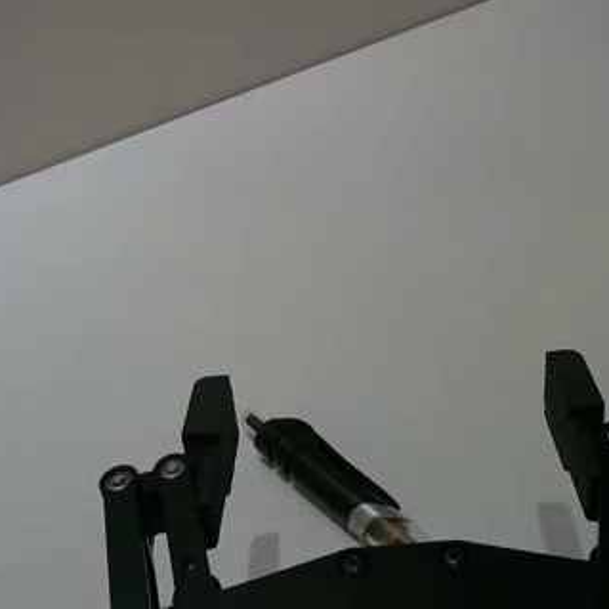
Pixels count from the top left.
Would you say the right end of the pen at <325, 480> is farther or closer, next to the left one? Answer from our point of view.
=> closer
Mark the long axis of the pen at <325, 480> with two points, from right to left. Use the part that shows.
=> <405, 557> and <251, 408>
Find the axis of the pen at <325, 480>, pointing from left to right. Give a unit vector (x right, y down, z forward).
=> [0.63, 0.48, -0.62]
